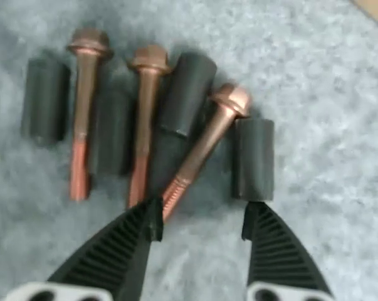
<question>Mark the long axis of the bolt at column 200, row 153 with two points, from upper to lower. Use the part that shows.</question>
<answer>column 242, row 88 and column 159, row 217</answer>
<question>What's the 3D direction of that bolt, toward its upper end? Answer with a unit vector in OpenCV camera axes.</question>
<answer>[0.54, -0.84, -0.05]</answer>
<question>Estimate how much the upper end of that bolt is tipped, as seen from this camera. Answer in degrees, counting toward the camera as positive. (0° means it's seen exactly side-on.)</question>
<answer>3</answer>
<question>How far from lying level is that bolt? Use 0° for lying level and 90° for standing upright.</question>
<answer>5 degrees</answer>
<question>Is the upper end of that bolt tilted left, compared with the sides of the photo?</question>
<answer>no</answer>
